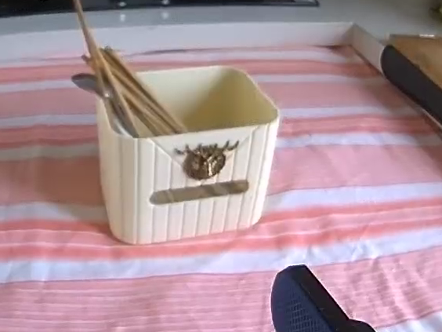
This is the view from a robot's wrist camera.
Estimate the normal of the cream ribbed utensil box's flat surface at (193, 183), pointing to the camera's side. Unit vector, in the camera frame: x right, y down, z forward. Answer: x=0.33, y=0.58, z=-0.74
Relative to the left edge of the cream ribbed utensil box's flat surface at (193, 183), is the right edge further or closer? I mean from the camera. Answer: Further.
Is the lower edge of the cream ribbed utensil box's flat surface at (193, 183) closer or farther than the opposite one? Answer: Farther.
